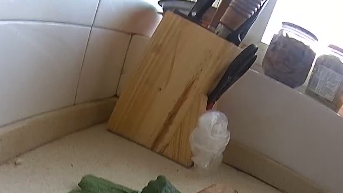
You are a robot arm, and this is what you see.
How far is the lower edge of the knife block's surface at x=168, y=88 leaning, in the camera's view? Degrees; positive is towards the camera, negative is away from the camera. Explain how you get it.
Normal (right, down, forward): [-0.46, 0.02, -0.89]
Result: 0
